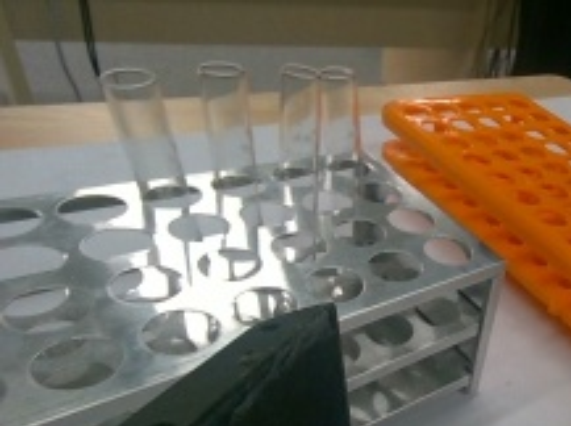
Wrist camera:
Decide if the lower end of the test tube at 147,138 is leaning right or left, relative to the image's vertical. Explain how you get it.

Ends: lower 168,202; upper 124,69
Result: Right.

